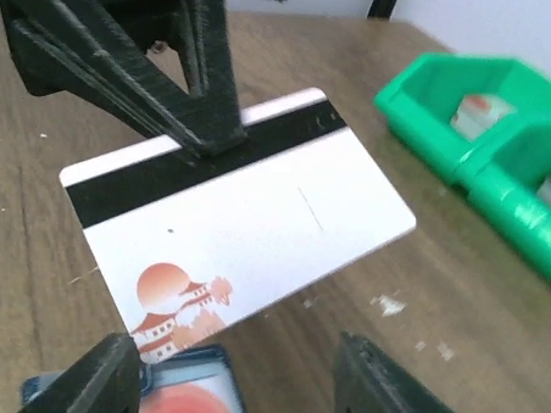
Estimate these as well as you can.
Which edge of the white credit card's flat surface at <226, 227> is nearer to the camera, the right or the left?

left

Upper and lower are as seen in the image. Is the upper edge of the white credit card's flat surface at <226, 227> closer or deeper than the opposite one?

deeper

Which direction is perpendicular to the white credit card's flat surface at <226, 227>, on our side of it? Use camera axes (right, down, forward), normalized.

[0.29, -0.42, -0.86]

